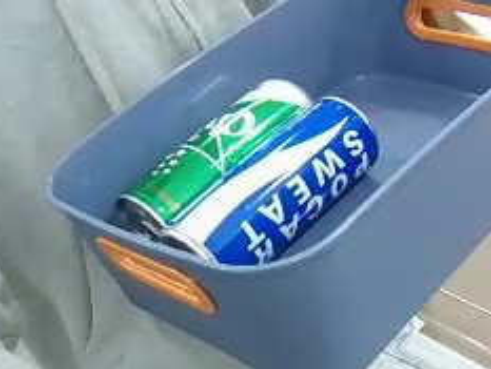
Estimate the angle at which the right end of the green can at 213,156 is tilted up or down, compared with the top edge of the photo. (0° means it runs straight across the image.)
37 deg up
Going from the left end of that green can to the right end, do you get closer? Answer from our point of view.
No
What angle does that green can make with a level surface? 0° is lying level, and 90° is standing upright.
1 deg
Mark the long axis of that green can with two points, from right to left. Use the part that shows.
304,90 and 124,226
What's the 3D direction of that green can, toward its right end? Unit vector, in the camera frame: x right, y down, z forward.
[0.72, -0.58, 0.38]
